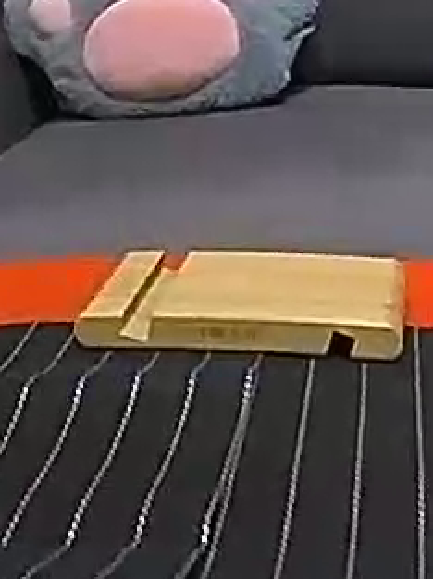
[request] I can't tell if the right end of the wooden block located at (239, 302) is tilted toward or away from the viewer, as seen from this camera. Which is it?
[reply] Toward the viewer.
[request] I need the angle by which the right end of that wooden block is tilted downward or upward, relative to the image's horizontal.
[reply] Downward by 1°.
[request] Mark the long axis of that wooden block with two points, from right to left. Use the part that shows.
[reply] (404, 310) and (74, 303)
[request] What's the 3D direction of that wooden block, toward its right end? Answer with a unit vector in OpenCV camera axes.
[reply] [0.98, -0.02, -0.19]
